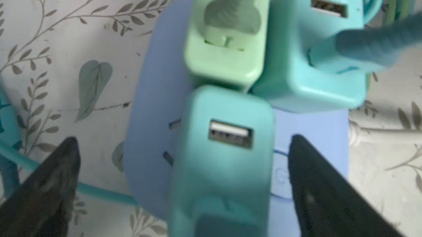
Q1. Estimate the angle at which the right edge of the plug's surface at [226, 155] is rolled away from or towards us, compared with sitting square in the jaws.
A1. 0°.

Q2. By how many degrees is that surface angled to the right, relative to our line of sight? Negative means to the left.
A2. 9

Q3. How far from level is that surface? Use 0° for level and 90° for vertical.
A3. 0°.

